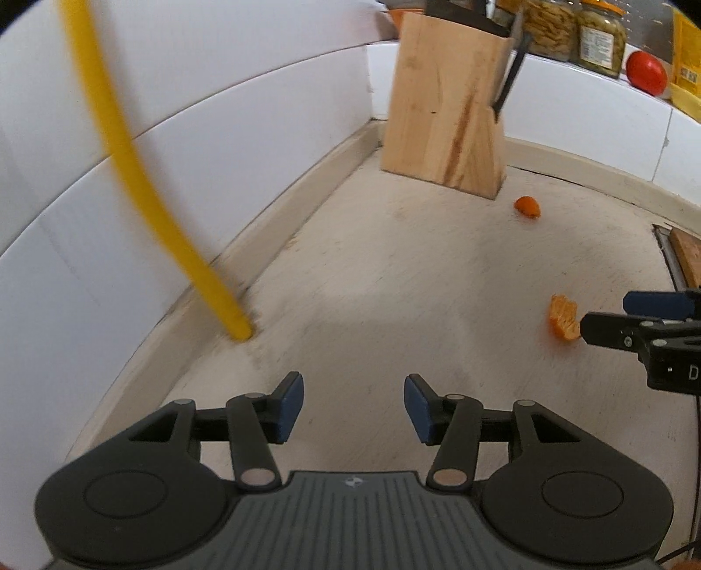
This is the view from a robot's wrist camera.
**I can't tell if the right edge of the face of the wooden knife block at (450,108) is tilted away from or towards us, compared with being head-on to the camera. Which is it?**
towards us

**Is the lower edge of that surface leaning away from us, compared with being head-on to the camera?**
yes

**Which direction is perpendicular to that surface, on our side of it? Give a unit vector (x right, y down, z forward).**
[-0.55, 0.64, -0.54]

